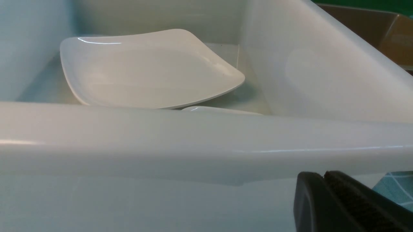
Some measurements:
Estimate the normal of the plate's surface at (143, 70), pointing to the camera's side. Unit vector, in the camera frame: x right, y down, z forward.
x=0.10, y=-0.81, z=-0.58
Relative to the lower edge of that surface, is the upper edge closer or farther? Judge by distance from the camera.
farther
